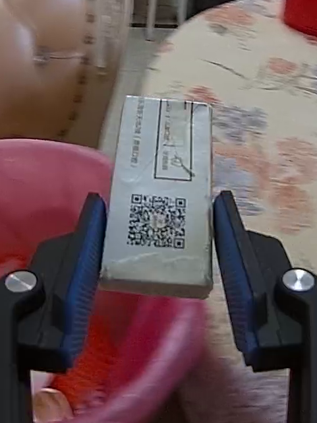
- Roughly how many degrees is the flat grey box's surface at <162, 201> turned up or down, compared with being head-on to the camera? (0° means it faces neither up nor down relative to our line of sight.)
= Up by 26°
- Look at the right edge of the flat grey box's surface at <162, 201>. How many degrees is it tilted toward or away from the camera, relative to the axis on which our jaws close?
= Away by 3°
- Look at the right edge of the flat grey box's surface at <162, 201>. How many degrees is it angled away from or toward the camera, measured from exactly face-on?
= Away by 5°
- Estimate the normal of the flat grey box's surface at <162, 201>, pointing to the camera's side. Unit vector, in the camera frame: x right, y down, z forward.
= (0.06, -0.42, -0.91)
